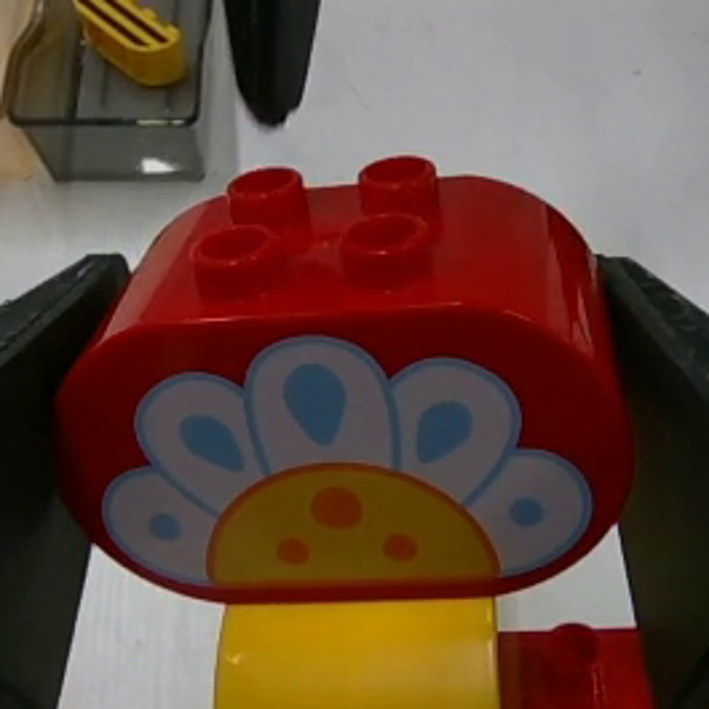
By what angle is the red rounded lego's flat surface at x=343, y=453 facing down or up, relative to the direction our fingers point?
29° up
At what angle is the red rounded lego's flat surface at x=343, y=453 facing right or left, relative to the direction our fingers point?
5° left
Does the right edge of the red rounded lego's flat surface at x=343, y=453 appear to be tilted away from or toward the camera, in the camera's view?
toward
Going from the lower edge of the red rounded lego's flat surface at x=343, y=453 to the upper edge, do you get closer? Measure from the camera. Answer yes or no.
yes
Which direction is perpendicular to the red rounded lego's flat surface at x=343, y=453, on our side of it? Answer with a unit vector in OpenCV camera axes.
[-0.11, 0.54, -0.84]
